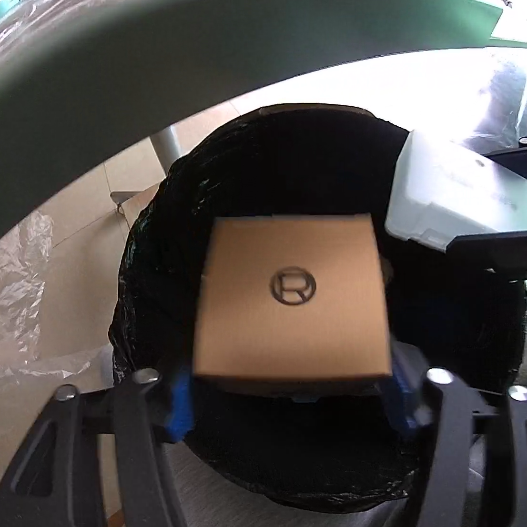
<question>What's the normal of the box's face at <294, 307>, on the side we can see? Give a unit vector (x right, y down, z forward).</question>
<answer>x=-0.10, y=-0.48, z=-0.87</answer>
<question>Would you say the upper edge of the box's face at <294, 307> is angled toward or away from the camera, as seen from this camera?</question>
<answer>Away from the camera.</answer>
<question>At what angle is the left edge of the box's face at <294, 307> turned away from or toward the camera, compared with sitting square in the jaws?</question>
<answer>2 deg away from the camera.</answer>
